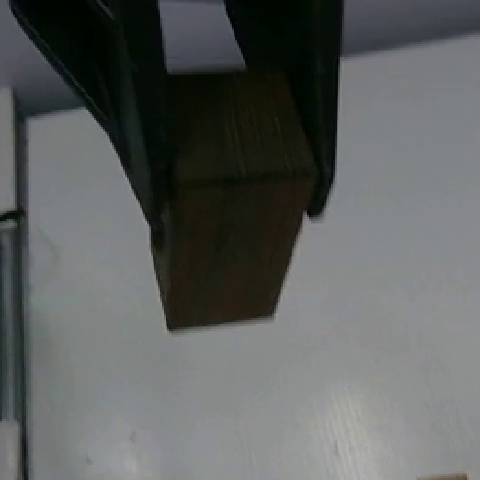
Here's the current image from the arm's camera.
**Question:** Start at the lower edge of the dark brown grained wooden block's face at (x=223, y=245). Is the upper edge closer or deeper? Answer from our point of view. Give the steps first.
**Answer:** Normal (right, down, forward): (0.22, 0.80, -0.56)
Result: Closer

